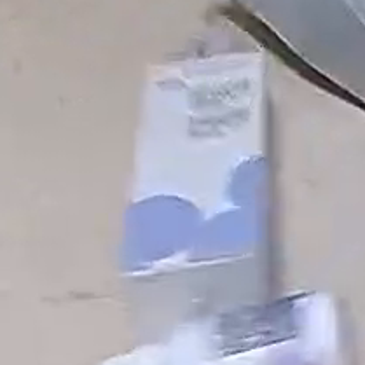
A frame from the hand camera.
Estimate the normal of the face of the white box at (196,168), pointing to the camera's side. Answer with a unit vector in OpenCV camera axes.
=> x=-0.18, y=-0.76, z=-0.62
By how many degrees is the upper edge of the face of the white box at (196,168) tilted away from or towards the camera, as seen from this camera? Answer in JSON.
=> {"direction": "away", "degrees": 51}
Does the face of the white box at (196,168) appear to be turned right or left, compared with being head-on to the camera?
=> Left
